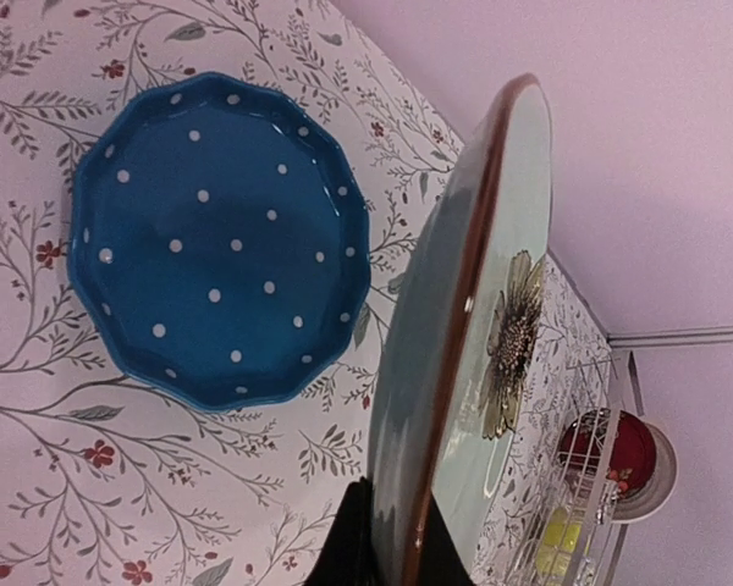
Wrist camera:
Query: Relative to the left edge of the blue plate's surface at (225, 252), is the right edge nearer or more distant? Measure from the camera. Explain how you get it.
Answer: Normal (right, down, forward): [0.68, -0.06, -0.73]
Result: More distant
